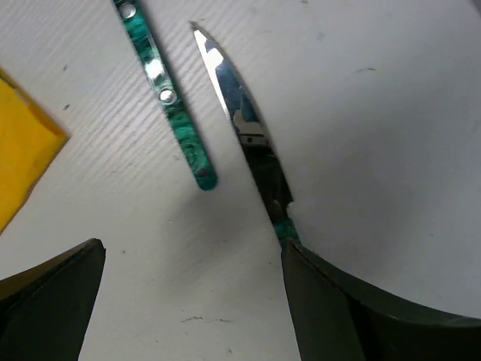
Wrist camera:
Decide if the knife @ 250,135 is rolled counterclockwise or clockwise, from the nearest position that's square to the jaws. counterclockwise
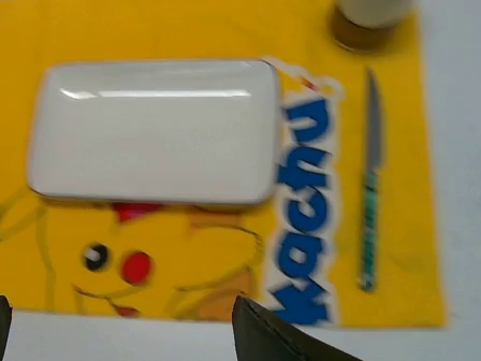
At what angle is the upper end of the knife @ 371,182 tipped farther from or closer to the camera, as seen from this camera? farther from the camera by 22°
